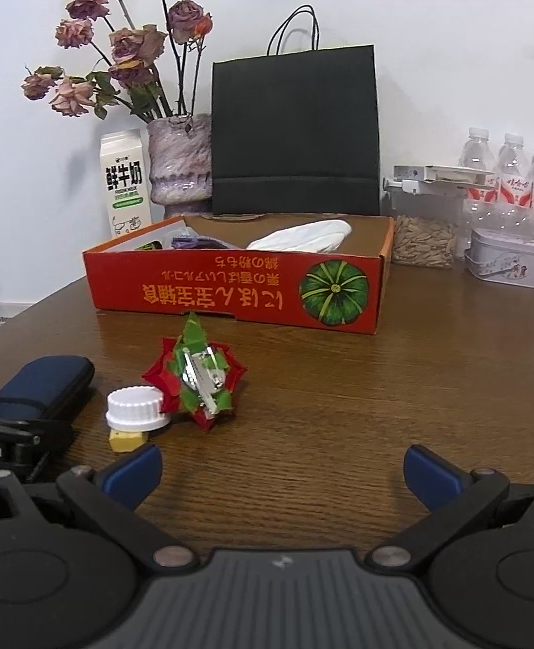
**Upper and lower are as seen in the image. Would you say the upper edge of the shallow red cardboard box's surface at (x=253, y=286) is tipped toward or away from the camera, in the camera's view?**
Toward.

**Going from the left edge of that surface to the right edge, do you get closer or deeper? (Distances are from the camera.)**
Closer.

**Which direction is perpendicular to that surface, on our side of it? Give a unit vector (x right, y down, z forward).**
x=-0.33, y=0.46, z=-0.83

